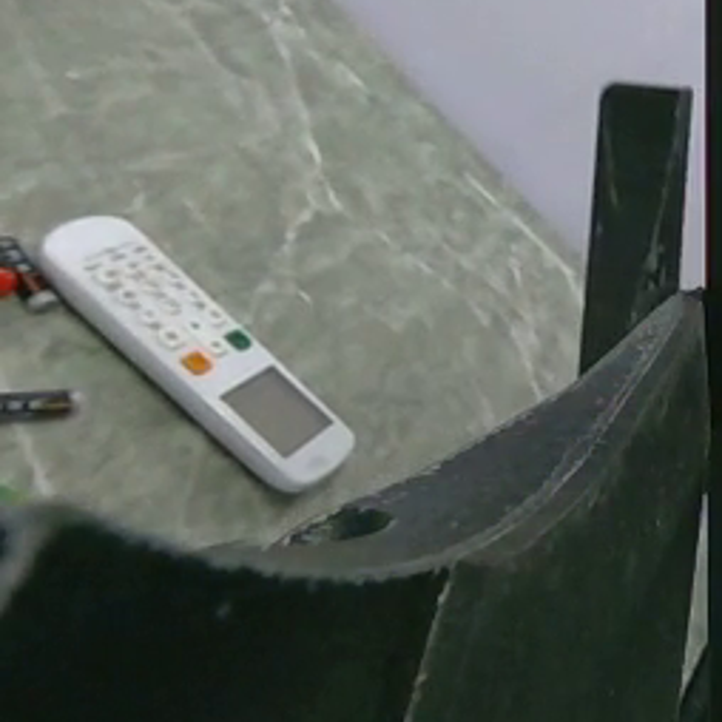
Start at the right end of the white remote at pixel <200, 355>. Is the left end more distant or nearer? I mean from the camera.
more distant
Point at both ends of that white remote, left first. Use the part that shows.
<64, 224> and <325, 476>
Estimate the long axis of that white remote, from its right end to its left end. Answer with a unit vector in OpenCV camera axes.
x=-0.68, y=-0.73, z=0.07
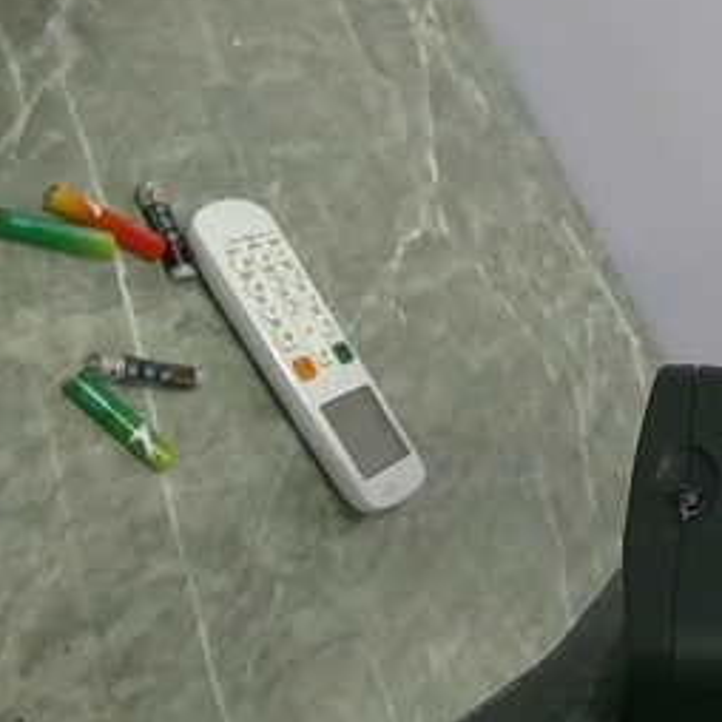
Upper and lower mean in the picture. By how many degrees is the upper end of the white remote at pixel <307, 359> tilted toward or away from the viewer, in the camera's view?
5 deg away
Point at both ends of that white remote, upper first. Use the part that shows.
<213, 202> and <394, 505>
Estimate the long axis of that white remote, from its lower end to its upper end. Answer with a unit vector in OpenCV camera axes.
x=-0.48, y=-0.87, z=0.07
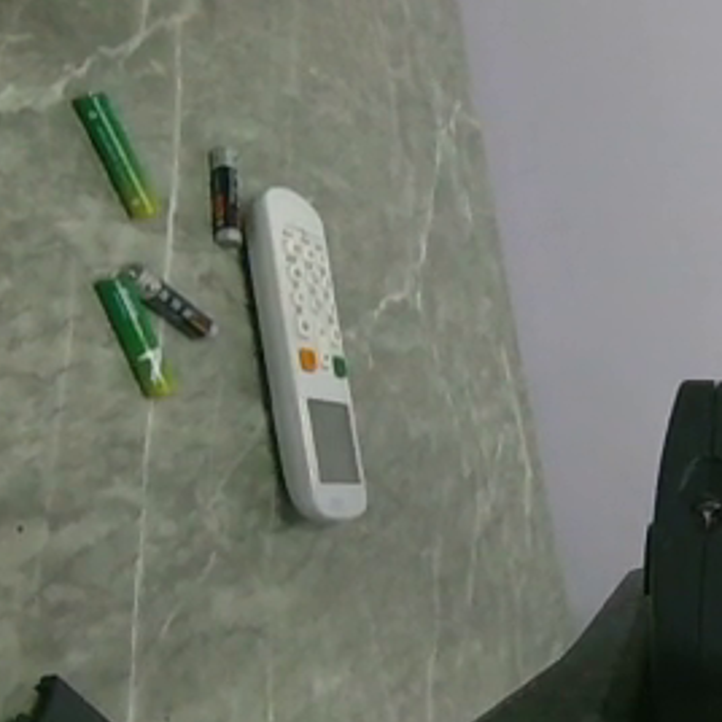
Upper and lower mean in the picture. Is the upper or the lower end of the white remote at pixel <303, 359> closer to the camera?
lower
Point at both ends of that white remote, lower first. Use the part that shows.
<330, 521> and <276, 189>
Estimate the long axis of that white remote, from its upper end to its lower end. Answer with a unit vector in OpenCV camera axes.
x=0.13, y=0.98, z=-0.15
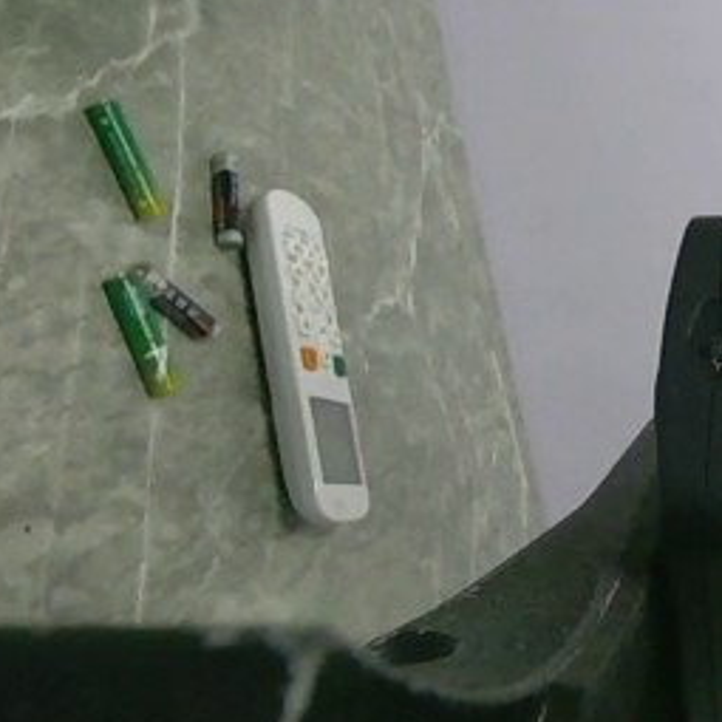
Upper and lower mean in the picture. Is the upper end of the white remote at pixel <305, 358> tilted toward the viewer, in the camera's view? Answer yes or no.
no
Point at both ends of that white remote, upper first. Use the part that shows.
<277, 190> and <334, 525>
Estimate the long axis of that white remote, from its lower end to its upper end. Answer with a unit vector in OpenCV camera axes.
x=-0.17, y=-0.97, z=0.18
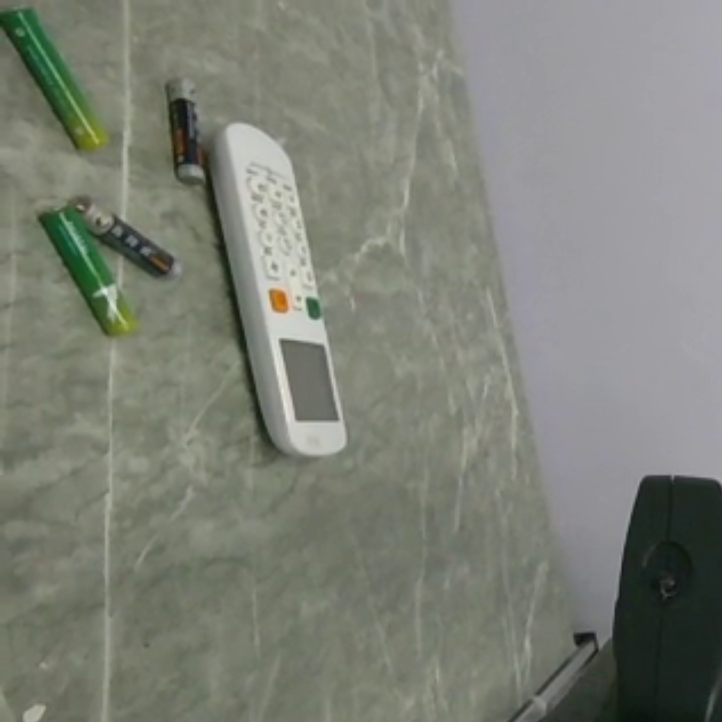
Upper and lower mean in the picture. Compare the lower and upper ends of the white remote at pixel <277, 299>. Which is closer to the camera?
lower
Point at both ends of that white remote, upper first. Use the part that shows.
<237, 124> and <314, 457>
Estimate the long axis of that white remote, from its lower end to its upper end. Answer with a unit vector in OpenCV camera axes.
x=-0.17, y=-0.98, z=0.10
